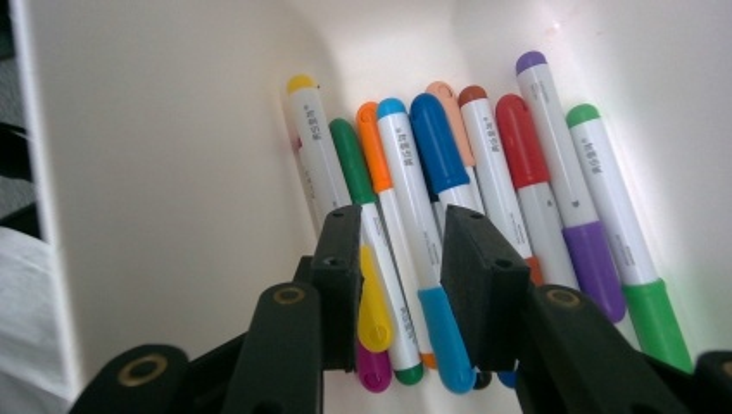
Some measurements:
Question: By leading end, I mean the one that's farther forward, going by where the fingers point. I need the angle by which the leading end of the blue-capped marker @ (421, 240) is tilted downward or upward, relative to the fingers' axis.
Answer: up by 63 degrees

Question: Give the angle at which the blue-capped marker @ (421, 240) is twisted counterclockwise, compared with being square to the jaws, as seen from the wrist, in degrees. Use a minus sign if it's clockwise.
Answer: 14

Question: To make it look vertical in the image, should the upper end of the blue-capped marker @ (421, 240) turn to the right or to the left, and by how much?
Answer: turn it right by 13 degrees

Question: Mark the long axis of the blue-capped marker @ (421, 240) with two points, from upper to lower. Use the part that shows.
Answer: (388, 98) and (457, 394)

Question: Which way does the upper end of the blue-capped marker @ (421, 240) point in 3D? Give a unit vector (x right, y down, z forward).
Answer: [-0.21, -0.97, 0.15]

